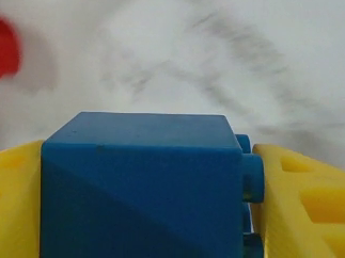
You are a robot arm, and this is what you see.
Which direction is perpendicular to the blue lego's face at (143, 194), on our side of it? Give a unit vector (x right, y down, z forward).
x=-0.04, y=0.25, z=-0.97
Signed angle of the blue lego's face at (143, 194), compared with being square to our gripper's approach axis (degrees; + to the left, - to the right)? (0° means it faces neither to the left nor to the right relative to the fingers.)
5
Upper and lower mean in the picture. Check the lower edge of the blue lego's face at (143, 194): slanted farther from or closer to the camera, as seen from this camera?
Farther.
